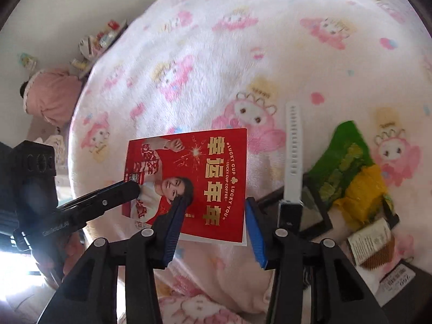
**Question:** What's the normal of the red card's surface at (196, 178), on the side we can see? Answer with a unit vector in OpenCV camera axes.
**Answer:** x=-0.30, y=-0.17, z=-0.94

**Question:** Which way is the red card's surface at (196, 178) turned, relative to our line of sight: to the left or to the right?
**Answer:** to the left

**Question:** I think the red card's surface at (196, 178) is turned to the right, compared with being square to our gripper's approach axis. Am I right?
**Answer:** no

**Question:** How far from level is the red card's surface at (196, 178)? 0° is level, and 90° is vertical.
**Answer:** 3 degrees

